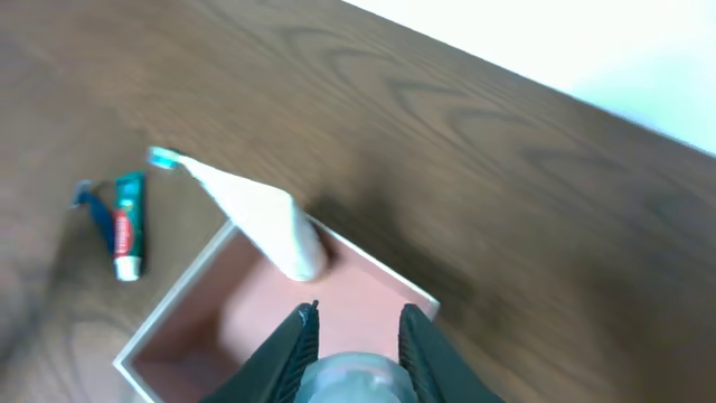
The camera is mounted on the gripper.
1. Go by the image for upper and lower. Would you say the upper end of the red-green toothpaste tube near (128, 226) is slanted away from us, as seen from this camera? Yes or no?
Yes
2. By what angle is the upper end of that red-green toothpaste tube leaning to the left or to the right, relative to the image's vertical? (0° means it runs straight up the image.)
2 degrees right
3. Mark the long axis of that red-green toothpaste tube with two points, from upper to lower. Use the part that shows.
(130, 172) and (127, 280)
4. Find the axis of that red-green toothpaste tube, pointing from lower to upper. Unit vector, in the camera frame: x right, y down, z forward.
[-0.27, -0.85, 0.46]
